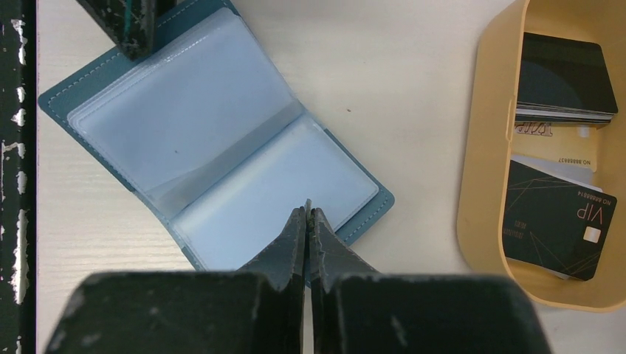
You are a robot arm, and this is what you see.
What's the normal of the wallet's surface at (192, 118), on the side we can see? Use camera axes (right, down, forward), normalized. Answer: [0.34, 0.09, -0.94]
